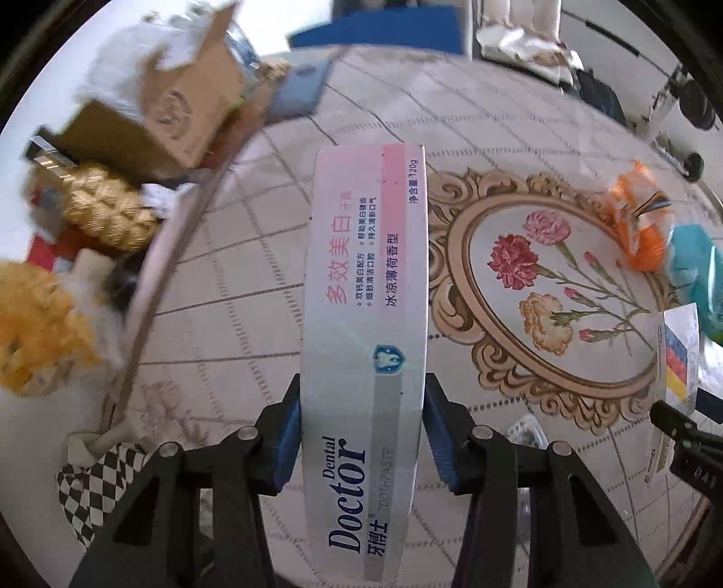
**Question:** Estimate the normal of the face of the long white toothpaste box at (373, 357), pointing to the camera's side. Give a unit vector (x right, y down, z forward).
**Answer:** [-0.15, -0.13, -0.98]

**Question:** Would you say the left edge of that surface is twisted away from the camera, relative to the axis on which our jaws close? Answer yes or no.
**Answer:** Yes.

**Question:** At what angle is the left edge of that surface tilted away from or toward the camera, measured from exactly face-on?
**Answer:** Away from the camera by 6 degrees.

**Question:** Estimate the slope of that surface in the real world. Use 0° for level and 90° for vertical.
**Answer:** 9 degrees.

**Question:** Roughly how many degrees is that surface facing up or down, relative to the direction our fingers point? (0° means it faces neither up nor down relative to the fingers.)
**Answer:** Up by 20 degrees.

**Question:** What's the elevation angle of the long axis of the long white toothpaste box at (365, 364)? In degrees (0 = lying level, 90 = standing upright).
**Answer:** 8 degrees.

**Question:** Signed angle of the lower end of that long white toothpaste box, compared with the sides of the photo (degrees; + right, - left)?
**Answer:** -3

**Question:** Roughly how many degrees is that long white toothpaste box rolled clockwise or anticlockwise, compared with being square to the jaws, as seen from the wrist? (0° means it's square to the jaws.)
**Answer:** Clockwise by 2 degrees.

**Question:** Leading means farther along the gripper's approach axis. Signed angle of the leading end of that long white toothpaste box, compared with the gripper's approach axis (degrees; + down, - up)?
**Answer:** -70

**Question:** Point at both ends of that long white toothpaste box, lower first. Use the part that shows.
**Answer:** (355, 581) and (374, 142)

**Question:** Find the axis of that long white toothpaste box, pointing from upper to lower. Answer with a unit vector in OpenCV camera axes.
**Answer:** [-0.04, 0.99, -0.12]

